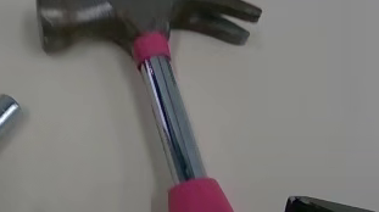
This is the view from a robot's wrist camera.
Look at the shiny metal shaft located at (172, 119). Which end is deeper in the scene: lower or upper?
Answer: The upper end.
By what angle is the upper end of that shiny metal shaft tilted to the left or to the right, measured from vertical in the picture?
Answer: 18° to the left.
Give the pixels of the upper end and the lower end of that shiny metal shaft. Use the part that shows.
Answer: (152, 57) and (191, 180)
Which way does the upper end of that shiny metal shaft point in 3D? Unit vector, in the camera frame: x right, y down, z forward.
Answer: x=-0.29, y=-0.83, z=0.48
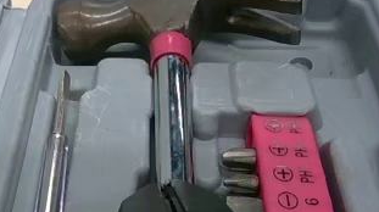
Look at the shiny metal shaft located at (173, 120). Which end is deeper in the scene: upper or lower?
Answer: The upper end.
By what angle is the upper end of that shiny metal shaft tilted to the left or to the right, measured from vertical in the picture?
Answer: 2° to the left.
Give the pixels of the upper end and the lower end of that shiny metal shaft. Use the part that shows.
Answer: (171, 54) and (175, 185)
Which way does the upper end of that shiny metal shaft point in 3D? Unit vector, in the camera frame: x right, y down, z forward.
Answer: x=-0.05, y=-0.74, z=0.67
